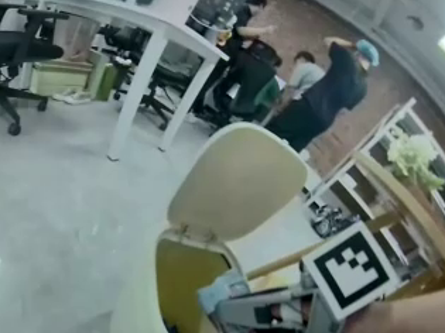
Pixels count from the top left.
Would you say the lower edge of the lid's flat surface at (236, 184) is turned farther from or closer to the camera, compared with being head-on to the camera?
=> Farther
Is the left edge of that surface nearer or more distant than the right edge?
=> Nearer
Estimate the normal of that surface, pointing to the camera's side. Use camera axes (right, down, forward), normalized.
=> [0.14, 0.61, -0.78]
